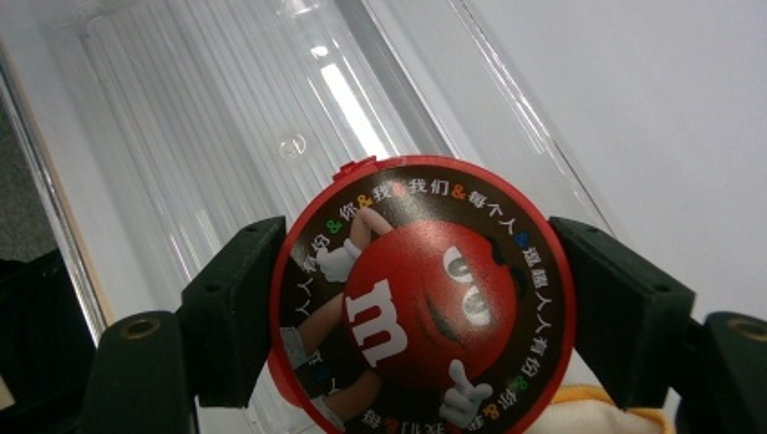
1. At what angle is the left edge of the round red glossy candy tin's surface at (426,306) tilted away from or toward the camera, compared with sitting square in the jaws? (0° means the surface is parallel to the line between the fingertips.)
Away from the camera by 2°.
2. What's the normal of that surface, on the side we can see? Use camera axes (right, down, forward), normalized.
x=-0.03, y=-0.09, z=-1.00
